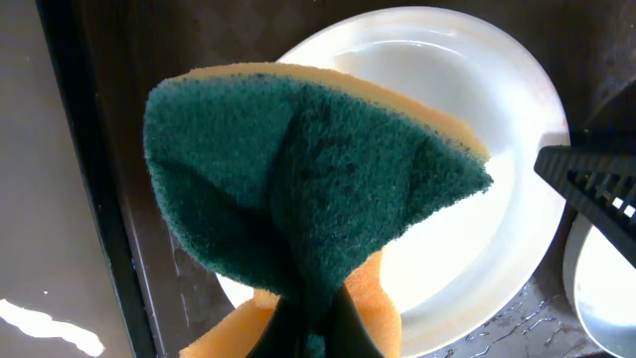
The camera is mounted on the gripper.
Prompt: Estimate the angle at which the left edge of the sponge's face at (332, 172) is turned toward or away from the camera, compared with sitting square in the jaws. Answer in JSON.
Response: {"direction": "away", "degrees": 3}

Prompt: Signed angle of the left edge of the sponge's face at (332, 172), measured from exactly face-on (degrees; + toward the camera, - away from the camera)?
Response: -1

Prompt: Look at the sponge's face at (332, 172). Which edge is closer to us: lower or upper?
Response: Upper.

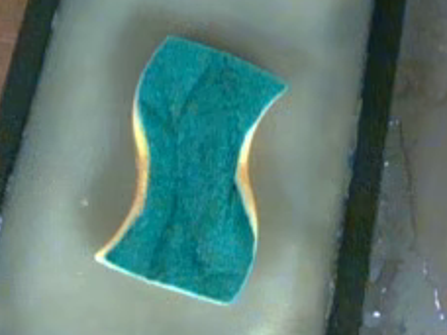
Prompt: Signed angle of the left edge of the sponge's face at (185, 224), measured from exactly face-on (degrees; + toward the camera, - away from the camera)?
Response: -4

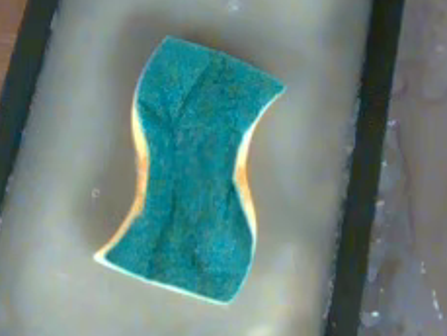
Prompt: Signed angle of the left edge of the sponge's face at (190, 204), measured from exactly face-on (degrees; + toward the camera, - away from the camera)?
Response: 3

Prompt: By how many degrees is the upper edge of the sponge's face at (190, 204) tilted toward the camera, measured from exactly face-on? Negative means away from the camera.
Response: -1

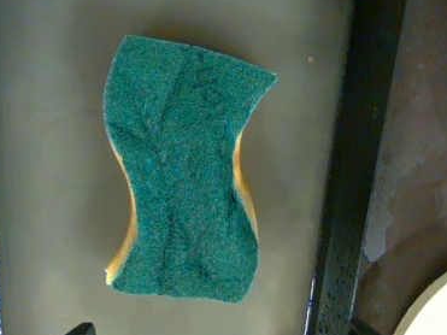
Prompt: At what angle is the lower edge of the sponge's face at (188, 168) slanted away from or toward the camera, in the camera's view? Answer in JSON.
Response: {"direction": "away", "degrees": 9}

